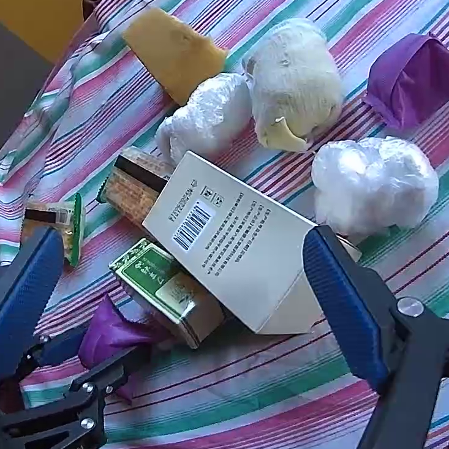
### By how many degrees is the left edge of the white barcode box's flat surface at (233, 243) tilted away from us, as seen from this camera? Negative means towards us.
35

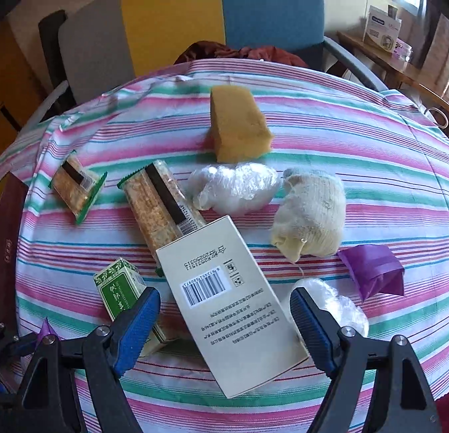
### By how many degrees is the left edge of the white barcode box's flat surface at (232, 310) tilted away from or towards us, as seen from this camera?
Away from us by 1 deg.

